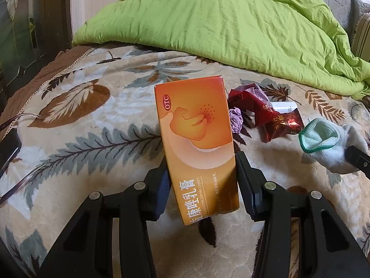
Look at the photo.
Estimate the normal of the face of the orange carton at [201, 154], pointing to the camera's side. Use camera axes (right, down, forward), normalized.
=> [0.08, 0.07, -0.99]
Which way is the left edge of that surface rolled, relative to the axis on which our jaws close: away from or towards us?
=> Towards.
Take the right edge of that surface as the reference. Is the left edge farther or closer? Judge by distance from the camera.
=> Closer.
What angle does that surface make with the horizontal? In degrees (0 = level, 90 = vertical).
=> 43 degrees.
